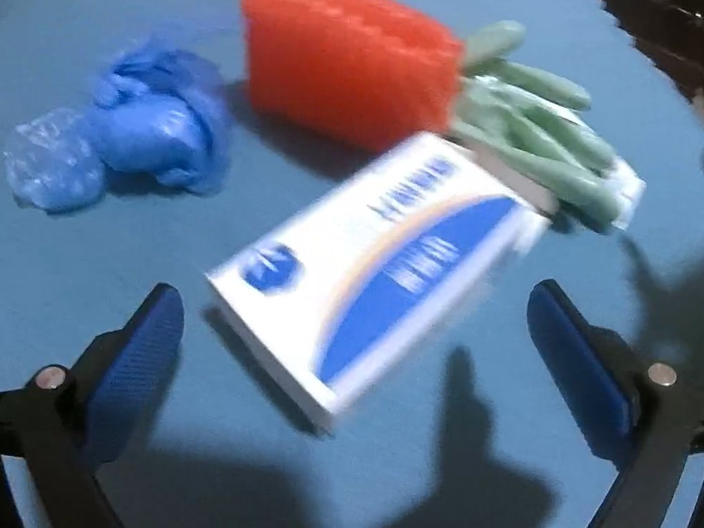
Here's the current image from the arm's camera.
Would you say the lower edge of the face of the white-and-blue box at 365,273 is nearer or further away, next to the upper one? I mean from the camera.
nearer
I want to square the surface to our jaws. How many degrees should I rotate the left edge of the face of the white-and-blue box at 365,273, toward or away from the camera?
turn it away from the camera by 3 deg
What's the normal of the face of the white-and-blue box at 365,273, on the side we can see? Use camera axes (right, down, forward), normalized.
x=0.06, y=-0.53, z=-0.85
